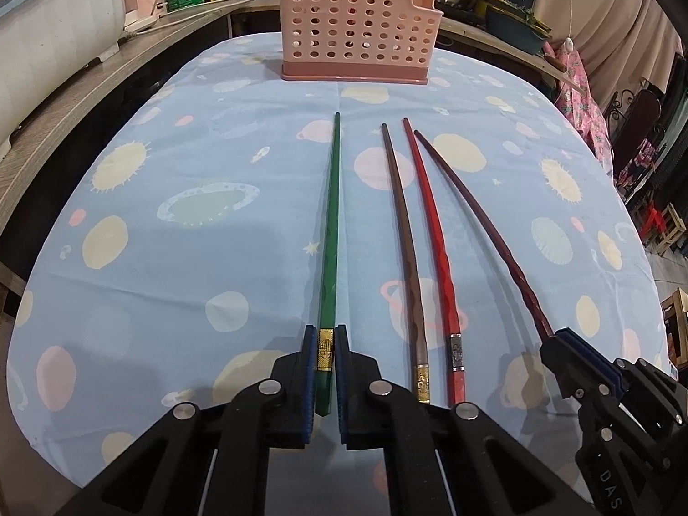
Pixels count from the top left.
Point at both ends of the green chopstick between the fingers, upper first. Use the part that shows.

(337,112) and (321,416)

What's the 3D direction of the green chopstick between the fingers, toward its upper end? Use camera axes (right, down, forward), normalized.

[0.02, -0.84, 0.55]

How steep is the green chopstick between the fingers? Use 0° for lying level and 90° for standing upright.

3°

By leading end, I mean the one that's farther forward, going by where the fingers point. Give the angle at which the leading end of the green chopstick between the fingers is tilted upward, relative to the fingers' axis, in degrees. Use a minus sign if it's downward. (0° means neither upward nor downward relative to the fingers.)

42

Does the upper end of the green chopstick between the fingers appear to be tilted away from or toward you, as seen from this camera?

away

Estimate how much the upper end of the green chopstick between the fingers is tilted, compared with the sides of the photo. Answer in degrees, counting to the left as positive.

-3

